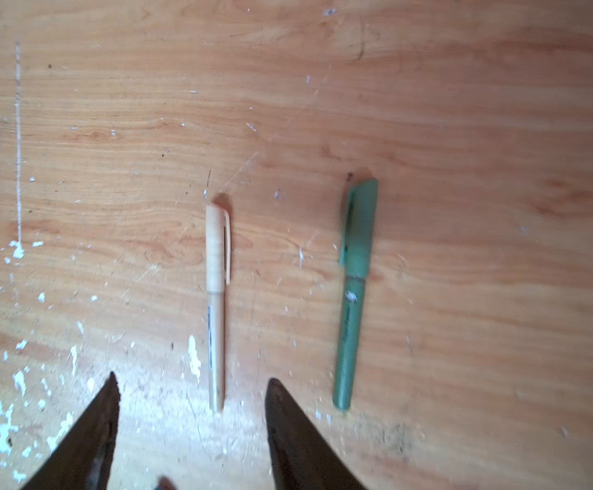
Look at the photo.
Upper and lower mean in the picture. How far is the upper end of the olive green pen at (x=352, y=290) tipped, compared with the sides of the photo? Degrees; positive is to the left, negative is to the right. -5
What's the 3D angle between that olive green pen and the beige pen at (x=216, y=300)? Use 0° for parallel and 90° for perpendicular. 4 degrees.
